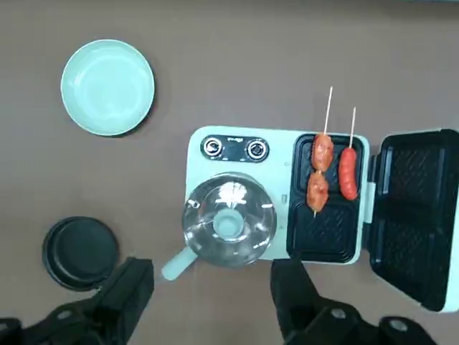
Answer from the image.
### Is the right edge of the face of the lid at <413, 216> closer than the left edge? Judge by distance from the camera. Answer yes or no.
yes

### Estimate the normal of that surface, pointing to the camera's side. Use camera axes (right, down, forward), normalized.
[-0.99, -0.07, -0.11]

